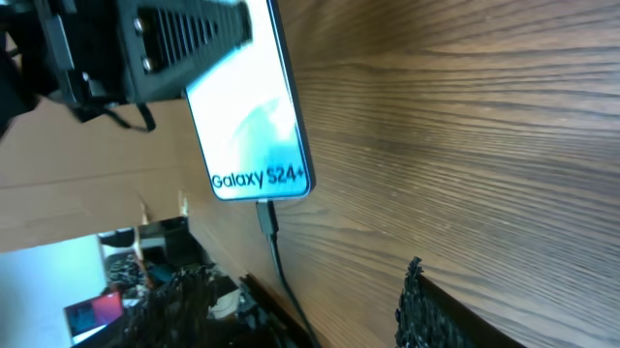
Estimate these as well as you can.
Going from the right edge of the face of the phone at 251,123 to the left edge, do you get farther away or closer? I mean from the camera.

Farther away

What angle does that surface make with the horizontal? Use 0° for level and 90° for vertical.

25 degrees

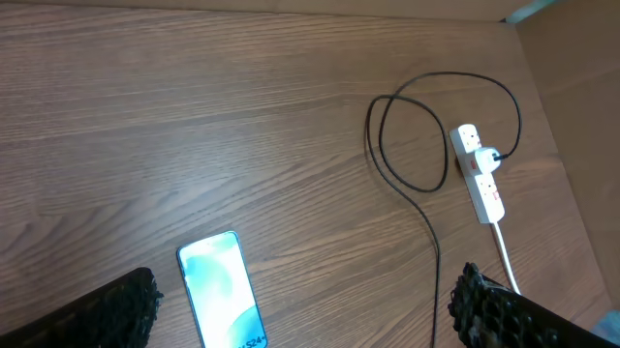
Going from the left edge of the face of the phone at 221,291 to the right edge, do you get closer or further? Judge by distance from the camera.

Further

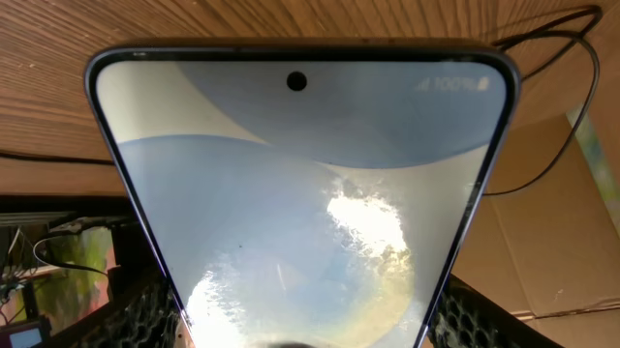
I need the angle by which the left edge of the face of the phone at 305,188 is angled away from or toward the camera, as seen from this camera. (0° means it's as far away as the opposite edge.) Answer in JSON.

{"direction": "away", "degrees": 2}

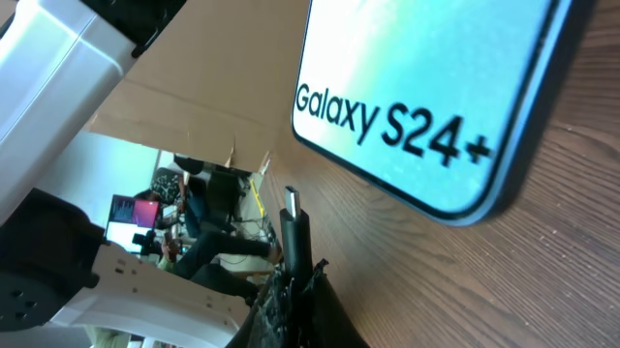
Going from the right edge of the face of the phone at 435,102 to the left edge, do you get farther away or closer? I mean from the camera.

Farther away

